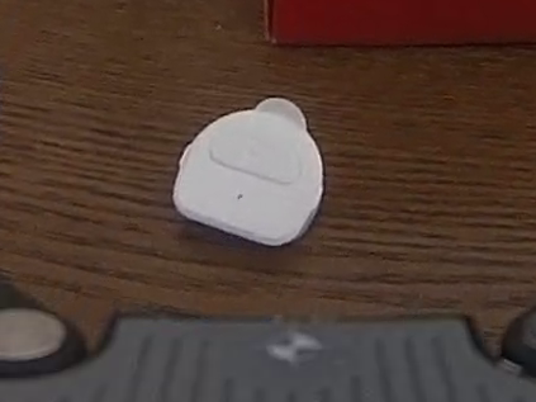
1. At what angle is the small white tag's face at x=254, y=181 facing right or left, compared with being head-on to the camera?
4° left
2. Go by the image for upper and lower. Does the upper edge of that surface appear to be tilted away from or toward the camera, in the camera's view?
away
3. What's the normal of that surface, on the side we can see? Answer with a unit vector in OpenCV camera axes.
(-0.05, -0.38, -0.92)
